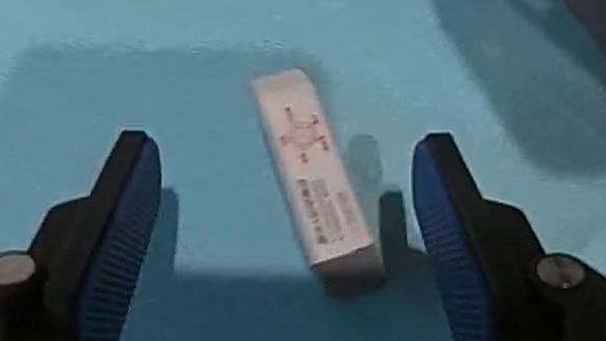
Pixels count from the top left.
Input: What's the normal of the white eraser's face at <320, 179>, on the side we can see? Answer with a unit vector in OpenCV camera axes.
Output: [0.03, -0.34, -0.94]
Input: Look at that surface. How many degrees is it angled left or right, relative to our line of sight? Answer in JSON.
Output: {"direction": "right", "degrees": 3}
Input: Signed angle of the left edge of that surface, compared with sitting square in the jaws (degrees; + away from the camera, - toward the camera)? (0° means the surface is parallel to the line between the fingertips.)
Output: 0
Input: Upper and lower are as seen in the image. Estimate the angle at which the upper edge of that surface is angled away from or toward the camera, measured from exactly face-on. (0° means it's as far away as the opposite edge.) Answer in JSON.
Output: {"direction": "away", "degrees": 19}
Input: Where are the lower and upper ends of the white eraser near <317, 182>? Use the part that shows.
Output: <357, 293> and <278, 70>
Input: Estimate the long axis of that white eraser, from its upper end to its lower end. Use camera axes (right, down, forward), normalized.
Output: [0.31, 0.90, -0.29]
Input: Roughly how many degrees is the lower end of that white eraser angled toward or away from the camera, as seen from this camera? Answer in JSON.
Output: {"direction": "toward", "degrees": 16}
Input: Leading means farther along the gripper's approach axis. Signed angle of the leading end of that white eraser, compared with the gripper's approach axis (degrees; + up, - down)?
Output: 40
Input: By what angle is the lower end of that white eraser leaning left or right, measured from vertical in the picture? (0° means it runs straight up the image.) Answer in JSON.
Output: {"direction": "right", "degrees": 19}
